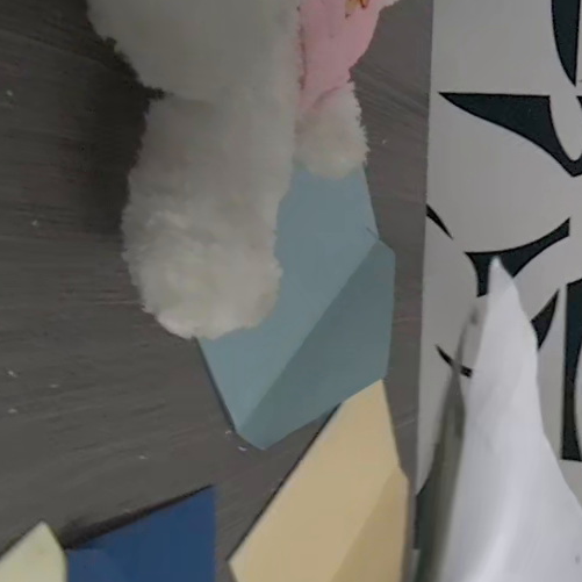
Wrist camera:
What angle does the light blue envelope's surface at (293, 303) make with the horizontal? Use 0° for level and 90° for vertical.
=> 1 degree
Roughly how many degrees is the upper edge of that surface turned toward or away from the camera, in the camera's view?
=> toward by 4 degrees
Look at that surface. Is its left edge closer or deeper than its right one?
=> closer
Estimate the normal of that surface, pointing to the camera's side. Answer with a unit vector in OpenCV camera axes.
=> [0.86, 0.03, -0.51]
